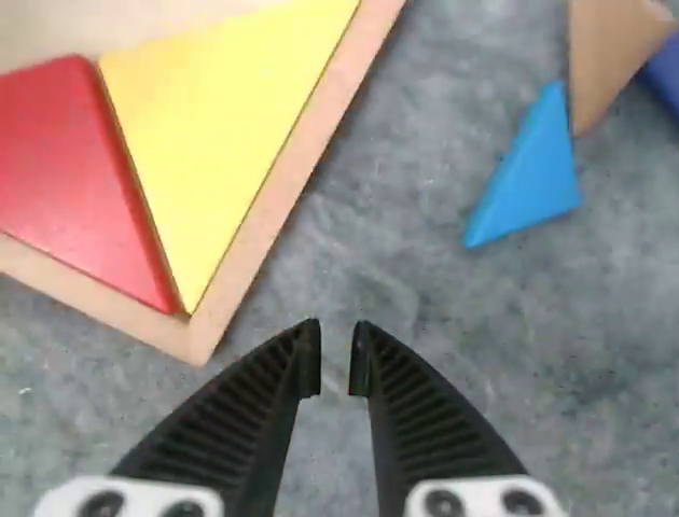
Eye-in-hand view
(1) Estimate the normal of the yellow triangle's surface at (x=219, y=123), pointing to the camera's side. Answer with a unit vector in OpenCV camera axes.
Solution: (0.04, 0.16, -0.99)
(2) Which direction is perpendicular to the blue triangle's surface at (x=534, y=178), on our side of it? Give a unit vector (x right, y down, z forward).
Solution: (0.06, 0.22, -0.97)
